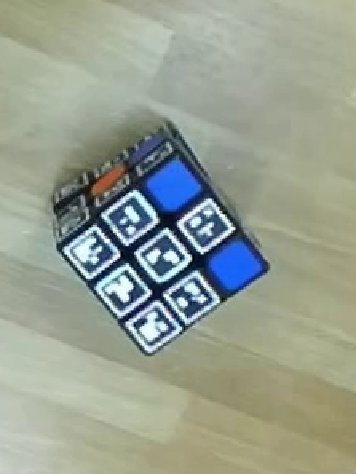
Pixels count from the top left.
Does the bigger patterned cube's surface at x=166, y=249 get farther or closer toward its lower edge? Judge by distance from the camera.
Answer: Farther
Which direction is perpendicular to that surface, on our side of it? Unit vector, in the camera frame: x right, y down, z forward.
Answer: (0.10, 0.29, -0.95)
